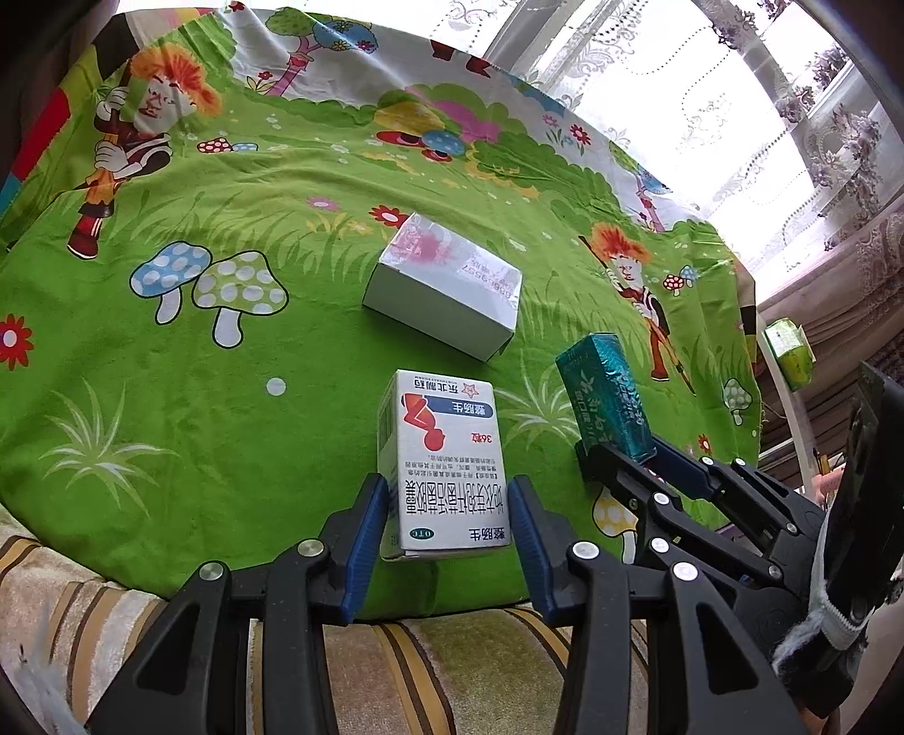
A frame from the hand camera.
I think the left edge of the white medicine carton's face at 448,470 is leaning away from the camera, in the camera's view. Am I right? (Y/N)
N

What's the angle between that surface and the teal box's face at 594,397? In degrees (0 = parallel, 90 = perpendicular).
88°.

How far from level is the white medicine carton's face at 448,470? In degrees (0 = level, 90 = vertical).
5°.

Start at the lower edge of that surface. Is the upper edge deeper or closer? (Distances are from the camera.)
Deeper.

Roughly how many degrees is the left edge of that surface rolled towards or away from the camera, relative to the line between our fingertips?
Towards the camera by 19°.

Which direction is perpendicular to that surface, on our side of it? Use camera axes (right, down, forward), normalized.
x=0.36, y=-0.53, z=-0.77

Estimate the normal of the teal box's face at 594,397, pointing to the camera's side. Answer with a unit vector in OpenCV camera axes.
x=-0.86, y=0.08, z=-0.51

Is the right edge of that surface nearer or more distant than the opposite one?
Nearer.

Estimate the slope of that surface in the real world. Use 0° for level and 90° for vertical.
88°.

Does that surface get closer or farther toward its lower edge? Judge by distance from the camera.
Farther.

